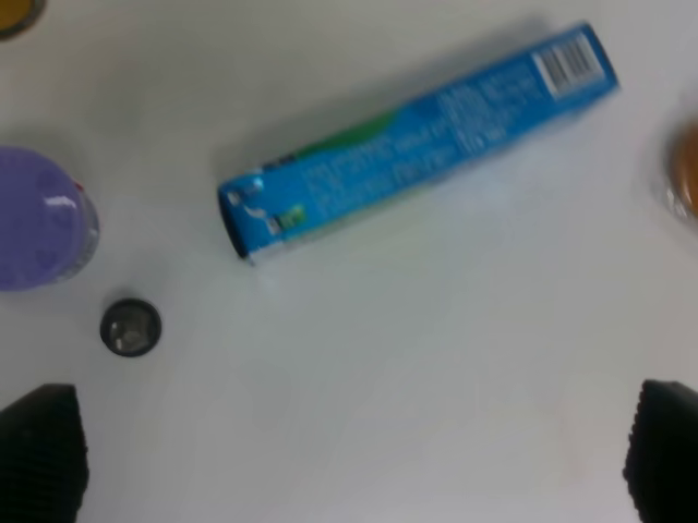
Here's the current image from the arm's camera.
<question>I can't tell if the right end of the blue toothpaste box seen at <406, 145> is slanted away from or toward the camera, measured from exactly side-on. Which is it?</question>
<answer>Away</answer>
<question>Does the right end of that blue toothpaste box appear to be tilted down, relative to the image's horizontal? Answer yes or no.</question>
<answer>No</answer>
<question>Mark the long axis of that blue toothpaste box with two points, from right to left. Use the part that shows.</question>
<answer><604, 48> and <227, 231></answer>
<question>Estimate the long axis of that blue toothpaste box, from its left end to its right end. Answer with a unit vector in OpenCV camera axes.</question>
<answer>[0.89, -0.44, 0.10]</answer>
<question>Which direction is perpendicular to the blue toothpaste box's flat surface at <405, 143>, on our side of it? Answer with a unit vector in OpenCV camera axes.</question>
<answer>[0.06, -0.09, -0.99]</answer>
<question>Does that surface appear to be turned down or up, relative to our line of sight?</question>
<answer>Up</answer>
